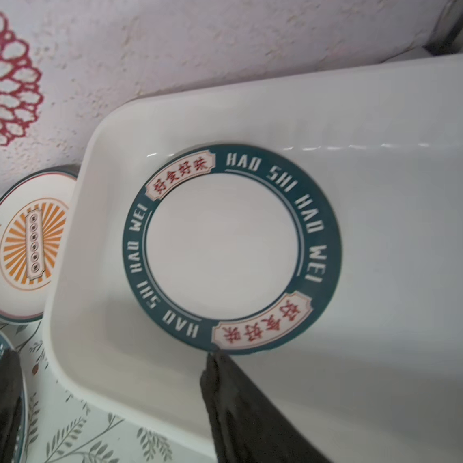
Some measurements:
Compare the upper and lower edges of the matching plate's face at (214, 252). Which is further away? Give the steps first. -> Normal (right, down, forward): x=-0.01, y=-0.32, z=-0.95
Result: The upper edge.
